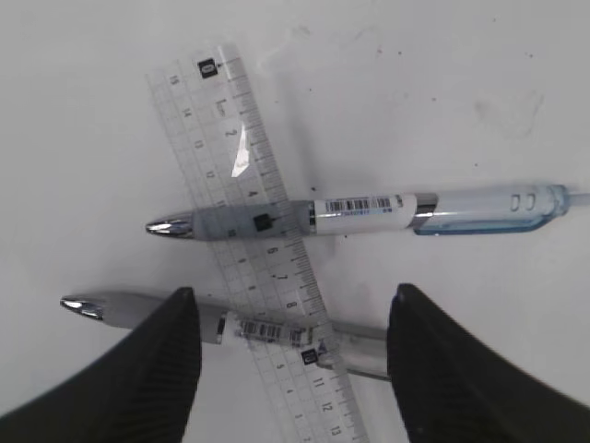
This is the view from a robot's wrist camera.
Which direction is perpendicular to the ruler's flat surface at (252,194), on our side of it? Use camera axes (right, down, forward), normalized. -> (-0.02, 0.27, -0.96)
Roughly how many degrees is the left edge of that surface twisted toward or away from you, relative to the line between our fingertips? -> 2° away
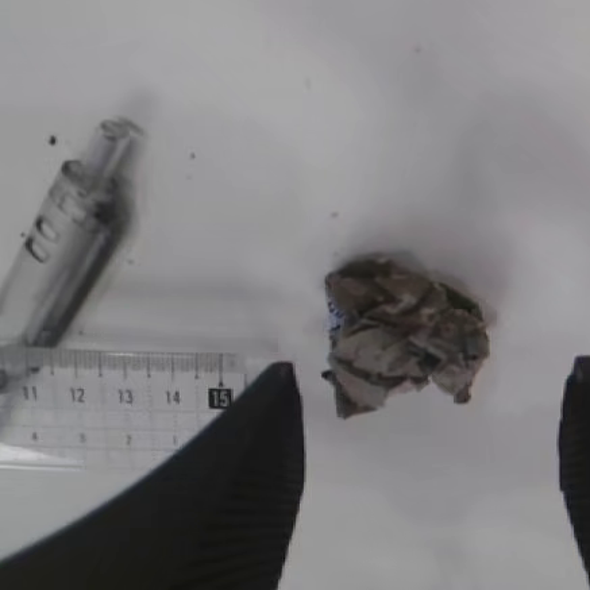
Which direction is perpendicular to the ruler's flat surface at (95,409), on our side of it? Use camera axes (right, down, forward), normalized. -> (-0.17, 0.42, -0.89)
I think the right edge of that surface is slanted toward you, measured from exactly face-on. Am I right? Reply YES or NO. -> YES
